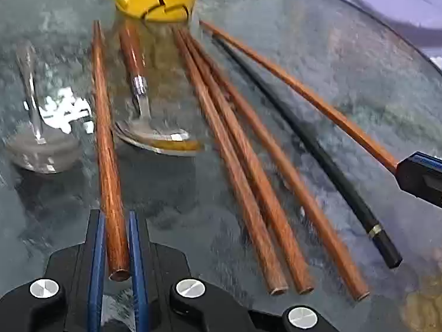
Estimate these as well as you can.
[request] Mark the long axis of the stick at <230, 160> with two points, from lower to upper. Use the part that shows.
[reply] <278, 293> and <173, 30>
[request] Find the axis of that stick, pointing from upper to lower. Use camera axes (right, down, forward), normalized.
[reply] [0.26, 0.69, -0.67]
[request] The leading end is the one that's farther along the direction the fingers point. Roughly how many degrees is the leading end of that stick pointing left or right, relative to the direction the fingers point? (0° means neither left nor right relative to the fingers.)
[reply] 3° left
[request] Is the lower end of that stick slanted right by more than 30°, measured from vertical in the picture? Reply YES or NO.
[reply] NO
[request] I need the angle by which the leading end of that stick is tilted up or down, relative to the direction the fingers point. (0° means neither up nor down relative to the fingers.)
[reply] 22° up
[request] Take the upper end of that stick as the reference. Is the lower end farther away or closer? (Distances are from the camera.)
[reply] closer
